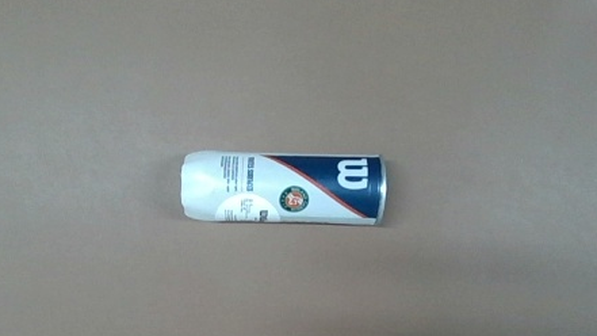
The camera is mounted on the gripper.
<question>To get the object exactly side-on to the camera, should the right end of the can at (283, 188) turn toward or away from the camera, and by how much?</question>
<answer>Turn it away from the camera by 2 degrees.</answer>
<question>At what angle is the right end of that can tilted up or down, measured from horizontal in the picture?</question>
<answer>Down by 3 degrees.</answer>
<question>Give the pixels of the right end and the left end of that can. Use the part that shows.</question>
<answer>(386, 193) and (181, 183)</answer>
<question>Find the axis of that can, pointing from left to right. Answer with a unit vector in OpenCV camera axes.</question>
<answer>(1.00, 0.05, 0.00)</answer>
